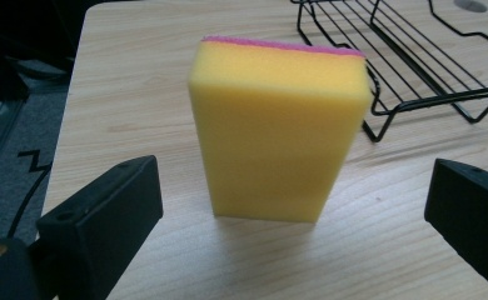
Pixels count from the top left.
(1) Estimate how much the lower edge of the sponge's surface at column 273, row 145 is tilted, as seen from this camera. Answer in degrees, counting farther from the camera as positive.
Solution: 49
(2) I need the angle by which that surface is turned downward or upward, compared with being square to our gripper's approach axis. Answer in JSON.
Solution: {"direction": "down", "degrees": 32}
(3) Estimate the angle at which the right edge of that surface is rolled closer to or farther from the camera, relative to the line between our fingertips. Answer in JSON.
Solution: {"direction": "closer", "degrees": 3}
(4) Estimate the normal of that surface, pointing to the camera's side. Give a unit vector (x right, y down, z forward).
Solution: (-0.10, 0.76, -0.64)
